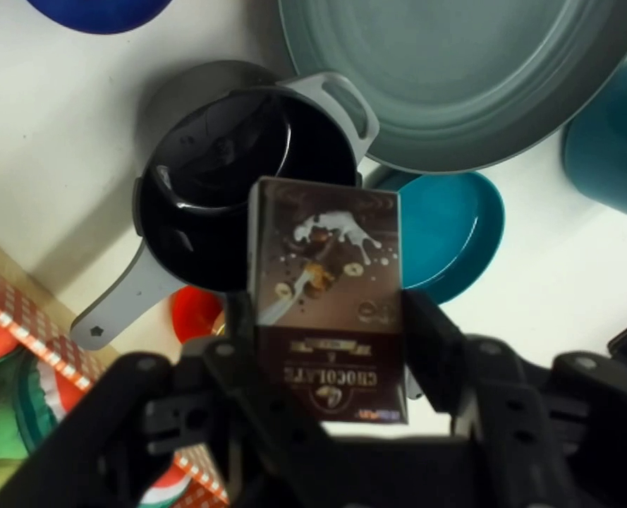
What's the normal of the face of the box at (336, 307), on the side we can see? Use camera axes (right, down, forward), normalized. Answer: x=0.31, y=-0.26, z=-0.91
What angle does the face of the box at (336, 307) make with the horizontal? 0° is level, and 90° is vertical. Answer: 41°.
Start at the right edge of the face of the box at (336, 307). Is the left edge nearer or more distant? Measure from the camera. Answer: Nearer.
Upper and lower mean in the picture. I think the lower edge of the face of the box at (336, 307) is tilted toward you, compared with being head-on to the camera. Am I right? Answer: Yes.
